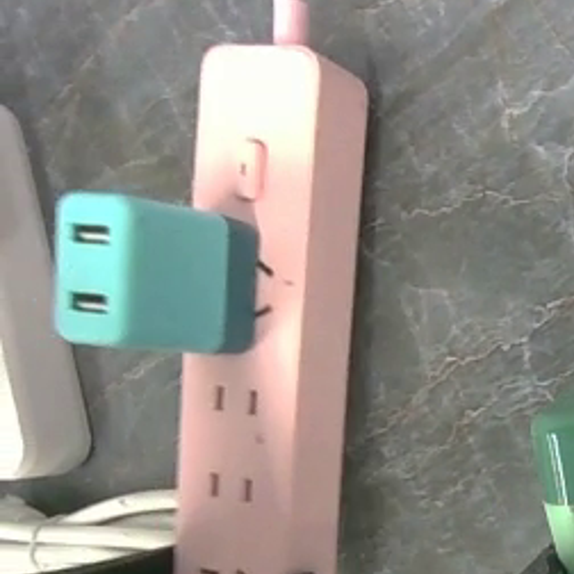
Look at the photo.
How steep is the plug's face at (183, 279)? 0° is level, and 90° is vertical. 80 degrees.
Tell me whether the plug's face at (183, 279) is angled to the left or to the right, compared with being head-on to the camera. To the right.
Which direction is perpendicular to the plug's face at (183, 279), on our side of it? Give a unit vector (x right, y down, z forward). [0.56, 0.03, -0.83]
